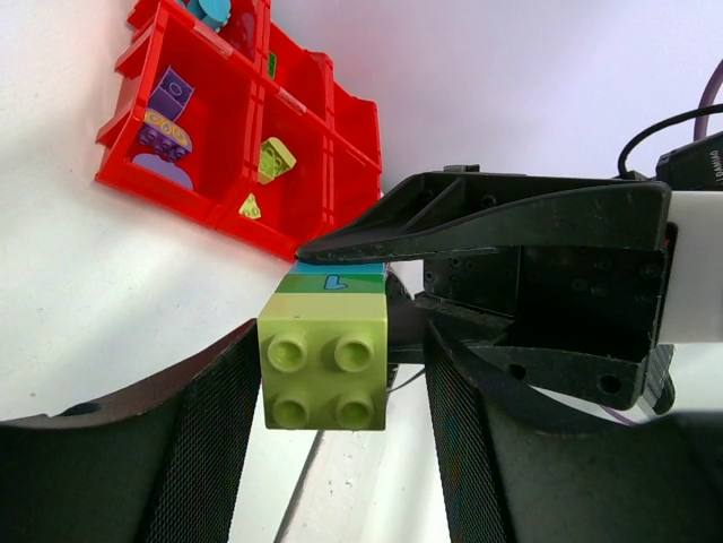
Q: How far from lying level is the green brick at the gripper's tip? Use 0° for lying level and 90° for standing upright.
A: 52°
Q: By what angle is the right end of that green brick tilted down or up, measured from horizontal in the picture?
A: down by 1°
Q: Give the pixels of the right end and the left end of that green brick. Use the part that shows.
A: <384, 284> and <277, 283>
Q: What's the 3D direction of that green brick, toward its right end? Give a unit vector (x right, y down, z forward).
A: x=1.00, y=0.01, z=0.02
